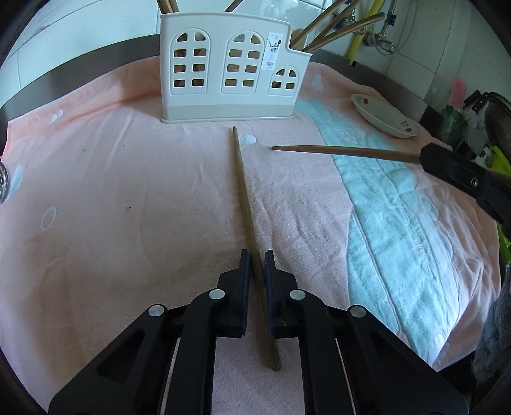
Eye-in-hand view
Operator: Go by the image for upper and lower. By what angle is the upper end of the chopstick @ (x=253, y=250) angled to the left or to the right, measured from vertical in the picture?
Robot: left by 10 degrees
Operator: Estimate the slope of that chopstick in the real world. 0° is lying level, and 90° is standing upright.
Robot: 0 degrees
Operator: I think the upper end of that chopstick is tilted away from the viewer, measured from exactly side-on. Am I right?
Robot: yes
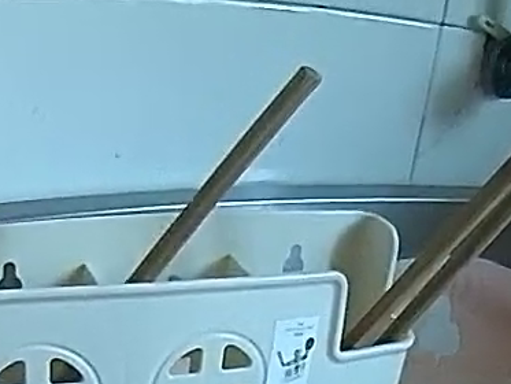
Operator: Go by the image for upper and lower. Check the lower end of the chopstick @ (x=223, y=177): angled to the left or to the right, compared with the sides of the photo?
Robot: left
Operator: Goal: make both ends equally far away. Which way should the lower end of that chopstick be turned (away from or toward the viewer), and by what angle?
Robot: turn it toward the viewer by 18 degrees
